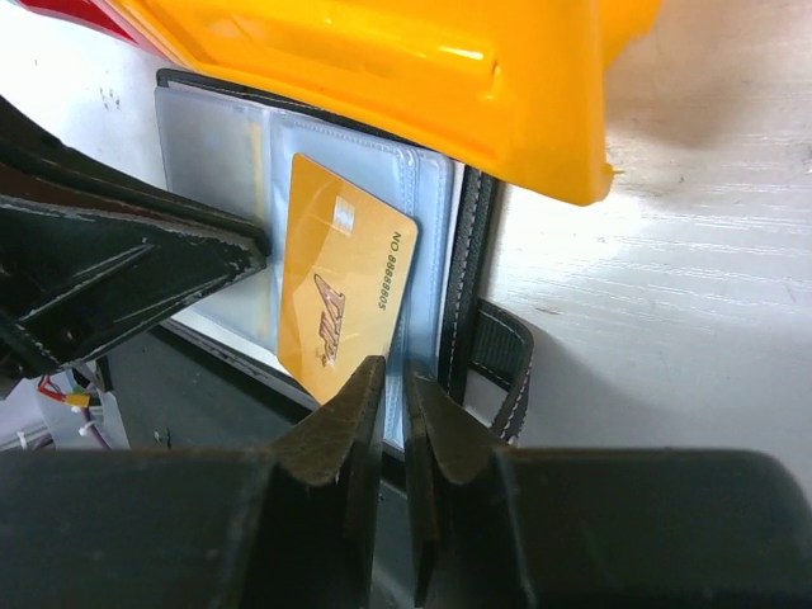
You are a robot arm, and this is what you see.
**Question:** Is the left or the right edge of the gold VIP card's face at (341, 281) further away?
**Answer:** the left edge

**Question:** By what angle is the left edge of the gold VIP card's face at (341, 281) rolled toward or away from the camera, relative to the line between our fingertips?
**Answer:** 44 degrees away from the camera

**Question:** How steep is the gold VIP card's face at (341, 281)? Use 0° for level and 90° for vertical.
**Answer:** 3 degrees

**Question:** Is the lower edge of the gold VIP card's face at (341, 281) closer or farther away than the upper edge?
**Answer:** farther away

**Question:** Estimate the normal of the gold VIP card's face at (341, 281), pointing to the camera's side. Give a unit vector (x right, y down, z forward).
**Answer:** x=-0.69, y=0.25, z=-0.68

